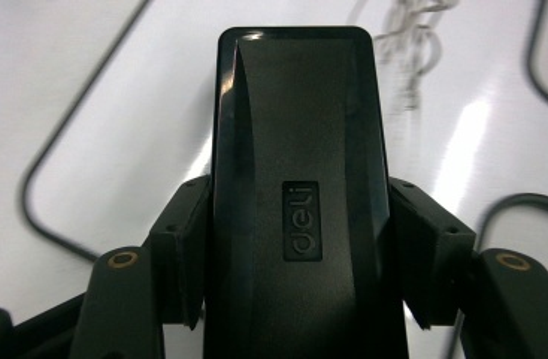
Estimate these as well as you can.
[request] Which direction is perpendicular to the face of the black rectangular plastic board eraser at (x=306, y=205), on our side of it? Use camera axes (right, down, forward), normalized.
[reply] (0.03, -0.29, -0.96)
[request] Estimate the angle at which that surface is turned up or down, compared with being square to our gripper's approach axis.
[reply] Up by 34 degrees
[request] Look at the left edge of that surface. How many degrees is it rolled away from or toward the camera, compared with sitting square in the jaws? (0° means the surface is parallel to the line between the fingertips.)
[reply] 0 degrees
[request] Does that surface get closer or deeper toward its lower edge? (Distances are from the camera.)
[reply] Closer
